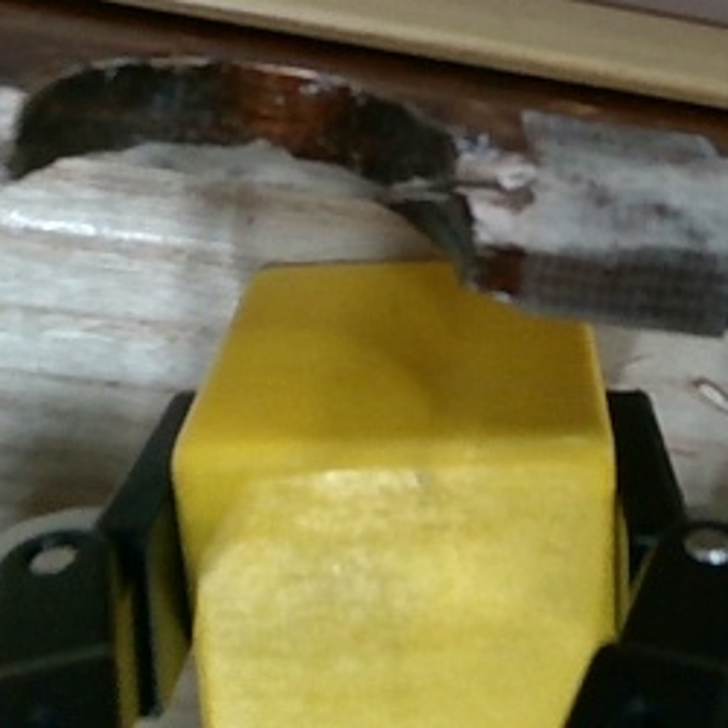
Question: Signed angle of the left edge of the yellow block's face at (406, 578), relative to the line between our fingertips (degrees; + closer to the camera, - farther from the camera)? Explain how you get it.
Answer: Normal (right, down, forward): x=-0.09, y=0.42, z=-0.90
Line between the fingertips: x=1.00, y=0.00, z=-0.10
Result: 0

